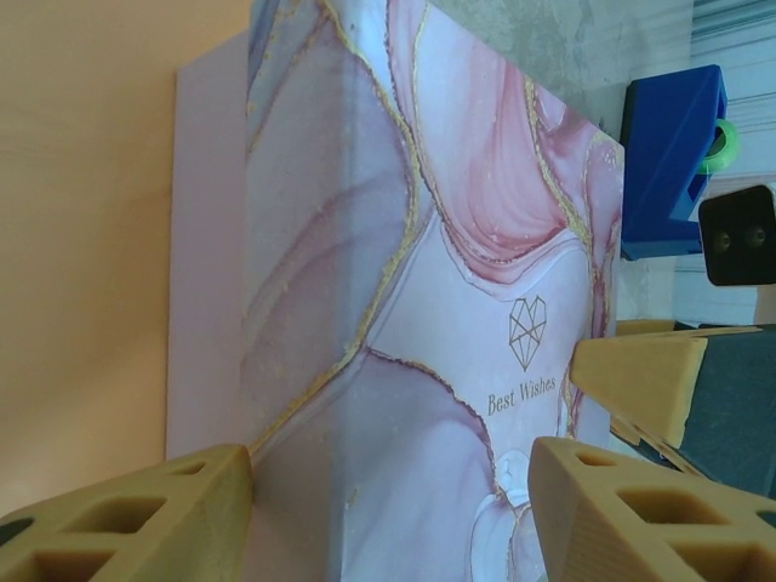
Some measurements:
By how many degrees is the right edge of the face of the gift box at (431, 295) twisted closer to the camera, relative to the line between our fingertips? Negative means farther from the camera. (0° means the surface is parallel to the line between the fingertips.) -49
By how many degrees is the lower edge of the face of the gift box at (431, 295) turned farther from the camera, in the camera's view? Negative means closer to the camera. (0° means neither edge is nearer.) 7
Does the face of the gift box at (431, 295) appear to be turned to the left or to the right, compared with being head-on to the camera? right
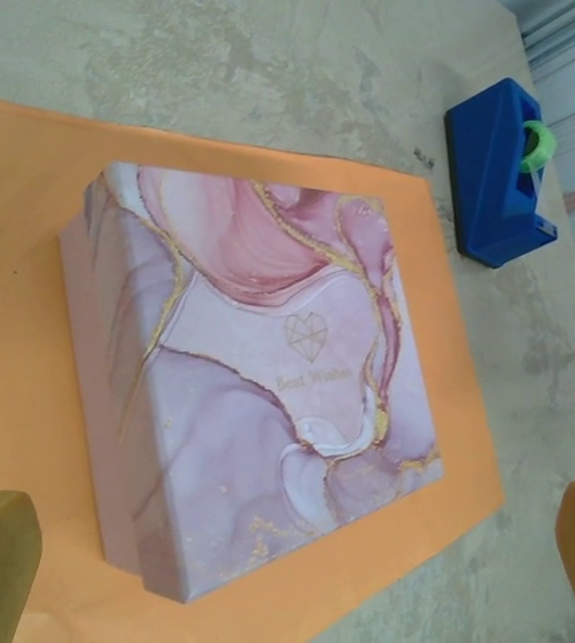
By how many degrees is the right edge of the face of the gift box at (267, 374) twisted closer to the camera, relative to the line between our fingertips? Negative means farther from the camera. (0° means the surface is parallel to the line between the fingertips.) -40
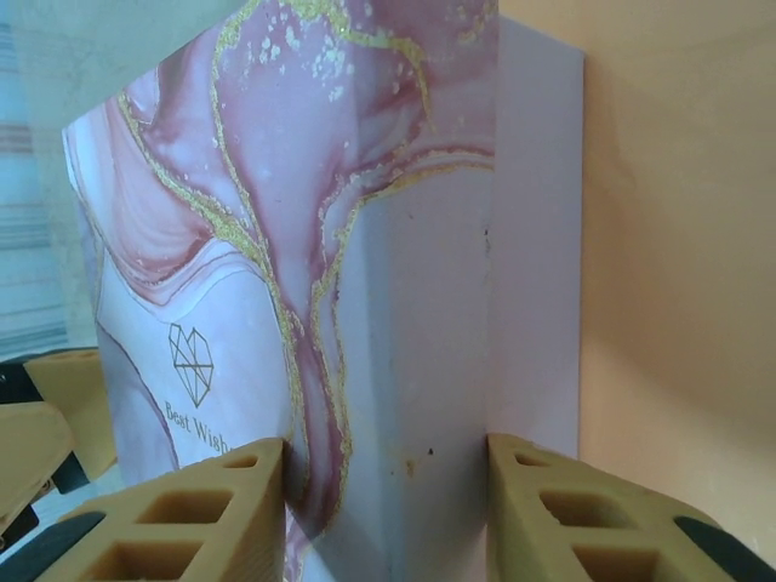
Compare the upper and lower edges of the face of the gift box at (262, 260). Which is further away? lower
